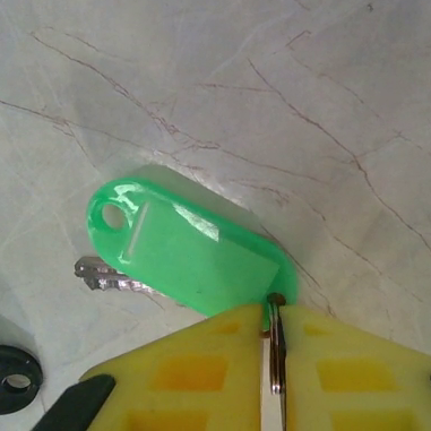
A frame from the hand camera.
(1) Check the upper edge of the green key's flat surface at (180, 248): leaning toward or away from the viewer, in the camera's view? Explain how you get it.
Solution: Normal (right, down, forward): x=-0.36, y=0.26, z=-0.90
Result: Toward the viewer
